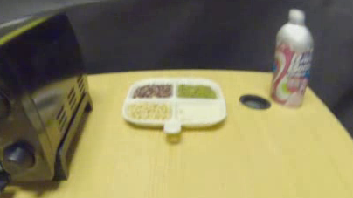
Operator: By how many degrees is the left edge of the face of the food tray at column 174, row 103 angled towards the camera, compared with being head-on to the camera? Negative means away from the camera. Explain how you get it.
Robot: Normal (right, down, forward): (-0.04, -0.87, -0.49)
Result: -5
